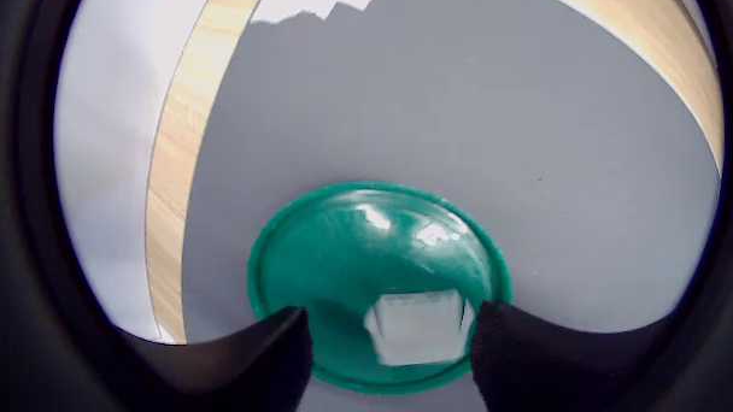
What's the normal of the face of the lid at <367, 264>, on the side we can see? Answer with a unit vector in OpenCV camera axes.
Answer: (-0.19, 0.13, -0.97)
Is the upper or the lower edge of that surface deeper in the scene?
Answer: The lower edge
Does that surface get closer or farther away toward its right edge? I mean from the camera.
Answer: Closer
